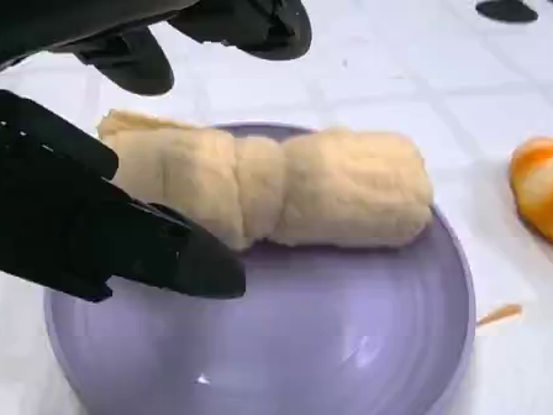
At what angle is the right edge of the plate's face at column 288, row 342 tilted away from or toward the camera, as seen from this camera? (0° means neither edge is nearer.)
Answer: 3° away from the camera.
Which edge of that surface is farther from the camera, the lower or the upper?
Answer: The upper edge.
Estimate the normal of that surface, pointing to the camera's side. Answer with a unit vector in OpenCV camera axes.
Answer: x=0.03, y=-0.68, z=-0.73
